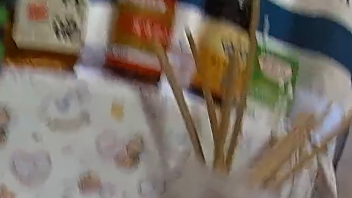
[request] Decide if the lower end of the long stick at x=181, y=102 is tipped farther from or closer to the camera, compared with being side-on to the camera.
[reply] farther from the camera
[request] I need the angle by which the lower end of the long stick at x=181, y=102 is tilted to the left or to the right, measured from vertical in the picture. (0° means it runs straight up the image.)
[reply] 21° to the right
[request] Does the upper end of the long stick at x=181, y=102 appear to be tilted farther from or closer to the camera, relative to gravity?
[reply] closer to the camera
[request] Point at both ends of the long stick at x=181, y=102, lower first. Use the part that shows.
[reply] x=202, y=163 and x=155, y=43
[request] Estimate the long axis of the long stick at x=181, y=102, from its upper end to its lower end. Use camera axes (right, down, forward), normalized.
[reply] (0.31, 0.86, 0.41)
